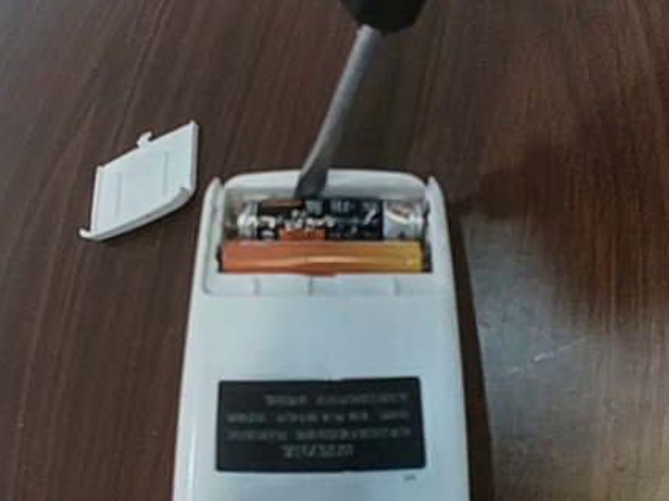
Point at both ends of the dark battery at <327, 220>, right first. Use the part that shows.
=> <424, 220> and <230, 221>
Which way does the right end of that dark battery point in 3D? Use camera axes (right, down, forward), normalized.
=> [1.00, 0.00, 0.01]
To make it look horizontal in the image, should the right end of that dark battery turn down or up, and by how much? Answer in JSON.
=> {"turn": "none", "degrees": 0}
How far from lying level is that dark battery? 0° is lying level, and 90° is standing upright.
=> 26 degrees
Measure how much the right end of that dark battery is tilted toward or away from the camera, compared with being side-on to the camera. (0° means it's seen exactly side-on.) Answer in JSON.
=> {"direction": "none", "degrees": 0}
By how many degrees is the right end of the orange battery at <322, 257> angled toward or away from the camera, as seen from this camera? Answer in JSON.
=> {"direction": "away", "degrees": 1}
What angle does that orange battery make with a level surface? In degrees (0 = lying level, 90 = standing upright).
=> 27 degrees
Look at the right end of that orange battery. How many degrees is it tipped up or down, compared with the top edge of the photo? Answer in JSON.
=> {"direction": "up", "degrees": 1}
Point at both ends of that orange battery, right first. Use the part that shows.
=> <423, 256> and <222, 258>
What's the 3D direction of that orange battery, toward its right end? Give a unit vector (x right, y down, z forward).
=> [1.00, -0.01, 0.04]
